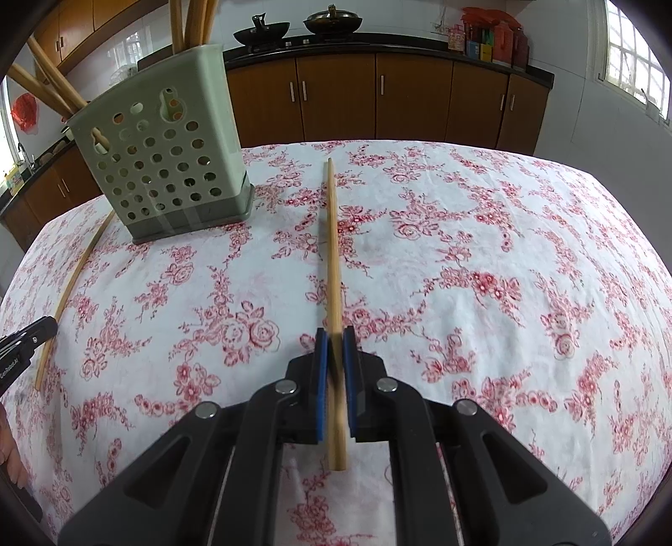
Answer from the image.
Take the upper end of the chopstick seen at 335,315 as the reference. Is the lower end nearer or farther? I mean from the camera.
Nearer
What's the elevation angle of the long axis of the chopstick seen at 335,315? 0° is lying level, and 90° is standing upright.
0 deg
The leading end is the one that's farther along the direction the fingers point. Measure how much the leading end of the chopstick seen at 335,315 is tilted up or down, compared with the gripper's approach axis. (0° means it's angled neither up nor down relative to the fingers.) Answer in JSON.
{"direction": "up", "degrees": 36}
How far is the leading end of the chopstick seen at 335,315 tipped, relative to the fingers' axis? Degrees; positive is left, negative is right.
2
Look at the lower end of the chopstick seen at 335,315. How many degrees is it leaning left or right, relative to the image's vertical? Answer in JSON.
{"direction": "right", "degrees": 2}
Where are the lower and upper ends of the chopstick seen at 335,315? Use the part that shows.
339,470 and 330,158
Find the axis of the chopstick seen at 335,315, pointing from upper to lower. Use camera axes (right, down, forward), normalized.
x=0.03, y=0.77, z=-0.64
